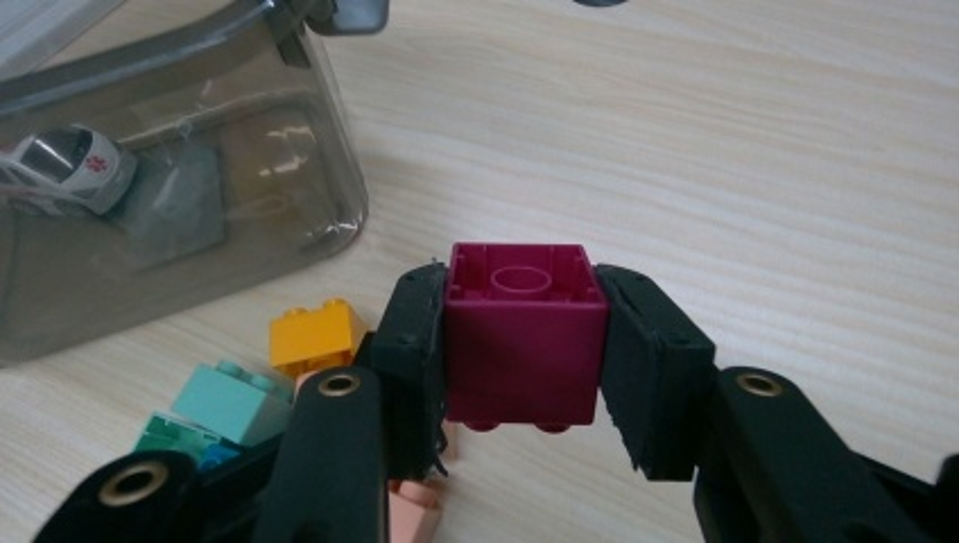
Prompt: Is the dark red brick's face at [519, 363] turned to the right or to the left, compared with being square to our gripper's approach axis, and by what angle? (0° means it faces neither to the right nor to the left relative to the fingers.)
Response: 4° to the left

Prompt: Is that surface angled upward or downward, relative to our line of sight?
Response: Downward

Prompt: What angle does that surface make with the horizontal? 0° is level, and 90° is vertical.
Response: 49°

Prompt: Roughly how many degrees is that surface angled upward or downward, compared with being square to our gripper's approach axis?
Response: 4° downward

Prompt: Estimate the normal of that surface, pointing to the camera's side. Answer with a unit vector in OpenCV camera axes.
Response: x=-0.06, y=0.37, z=-0.93

